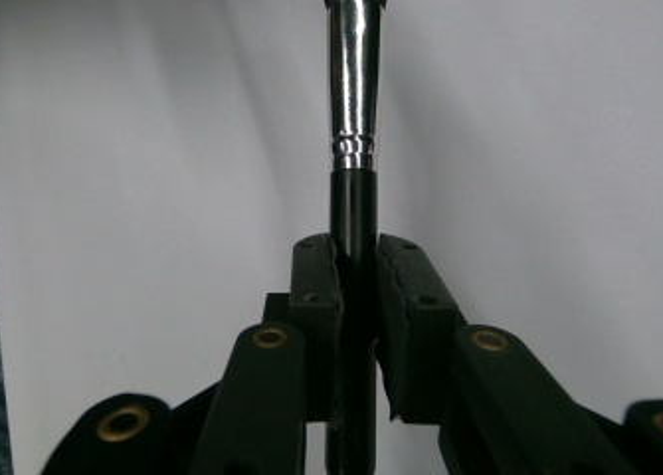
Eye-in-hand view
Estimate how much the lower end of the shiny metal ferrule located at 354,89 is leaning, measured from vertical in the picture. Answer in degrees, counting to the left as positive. 0
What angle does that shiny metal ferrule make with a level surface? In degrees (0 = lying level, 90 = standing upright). 20 degrees.
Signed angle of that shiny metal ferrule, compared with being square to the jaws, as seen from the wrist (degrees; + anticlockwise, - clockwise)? 0
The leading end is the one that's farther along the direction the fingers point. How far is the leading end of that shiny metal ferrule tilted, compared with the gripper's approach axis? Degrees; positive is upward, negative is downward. 71
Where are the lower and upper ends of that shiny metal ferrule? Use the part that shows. 354,169 and 355,0
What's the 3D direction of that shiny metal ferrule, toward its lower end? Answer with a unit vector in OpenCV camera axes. (-0.01, 1.00, -0.02)
